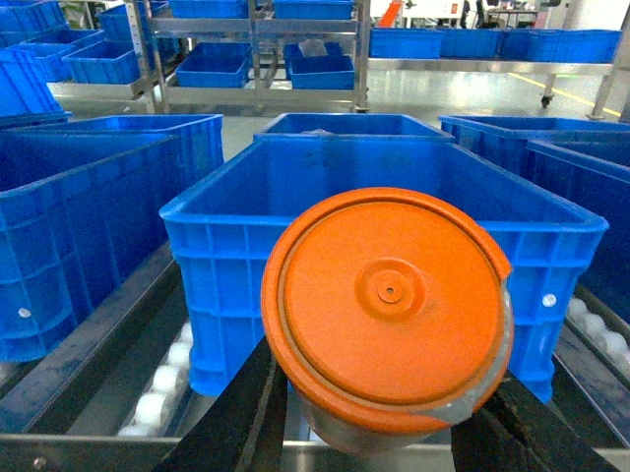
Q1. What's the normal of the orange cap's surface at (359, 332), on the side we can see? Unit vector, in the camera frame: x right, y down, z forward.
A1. (-0.03, -0.27, -0.96)

